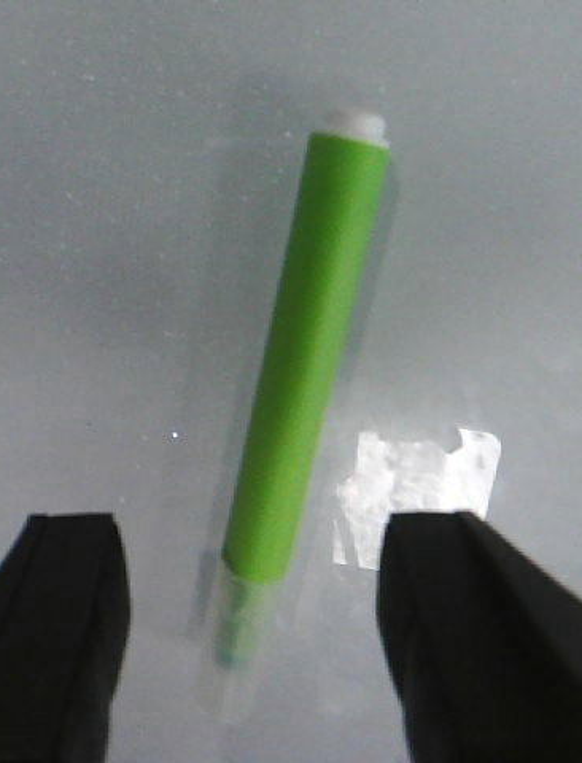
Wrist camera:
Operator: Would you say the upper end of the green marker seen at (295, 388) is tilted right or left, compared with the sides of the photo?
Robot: Right
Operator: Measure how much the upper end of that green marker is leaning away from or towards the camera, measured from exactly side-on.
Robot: 20 deg towards
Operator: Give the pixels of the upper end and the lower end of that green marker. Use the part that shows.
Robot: (360, 111) and (230, 669)
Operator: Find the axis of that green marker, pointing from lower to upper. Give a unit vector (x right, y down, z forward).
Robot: [0.21, -0.93, -0.29]
